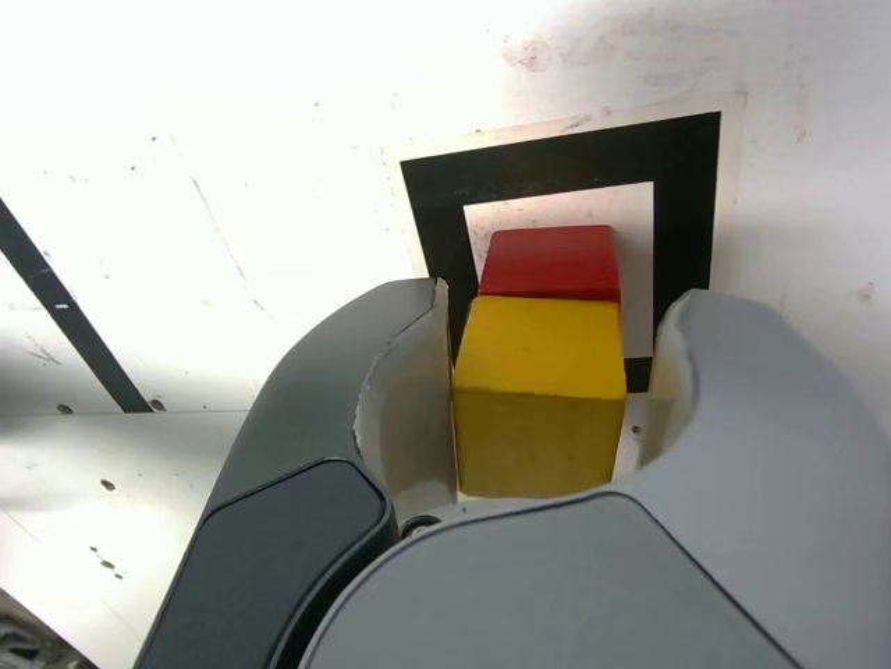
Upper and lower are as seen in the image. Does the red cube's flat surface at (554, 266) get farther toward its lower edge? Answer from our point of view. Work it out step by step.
Normal (right, down, forward): x=-0.13, y=-0.80, z=-0.58
Result: no
